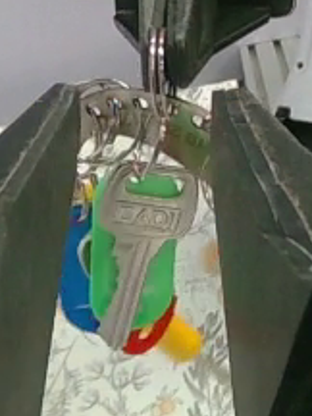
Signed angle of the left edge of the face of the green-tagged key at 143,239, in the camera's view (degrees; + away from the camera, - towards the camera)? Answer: 2
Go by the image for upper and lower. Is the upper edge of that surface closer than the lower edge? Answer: Yes.
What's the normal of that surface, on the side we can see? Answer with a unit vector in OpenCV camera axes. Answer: (-0.02, 0.38, -0.93)
